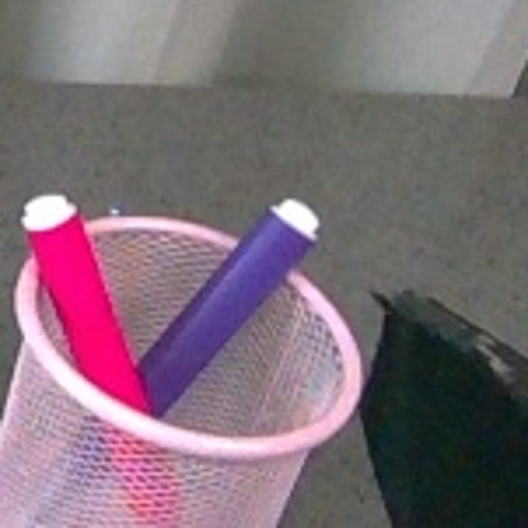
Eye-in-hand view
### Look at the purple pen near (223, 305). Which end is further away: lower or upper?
The lower end

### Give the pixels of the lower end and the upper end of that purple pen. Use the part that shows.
(139, 401) and (308, 207)

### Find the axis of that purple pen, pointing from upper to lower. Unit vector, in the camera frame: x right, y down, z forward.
x=-0.51, y=0.62, z=0.60

